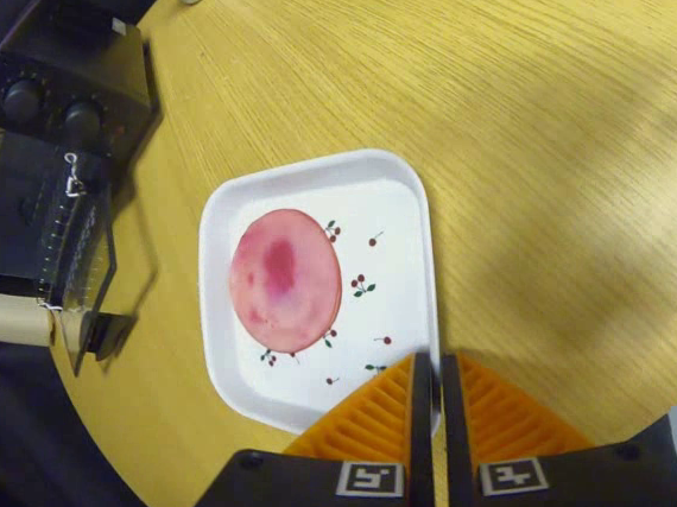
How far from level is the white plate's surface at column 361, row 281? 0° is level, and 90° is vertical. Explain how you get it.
Normal (right, down, forward): [-0.52, -0.06, -0.85]
Up: [-0.58, -0.04, -0.81]
Result: 5 degrees
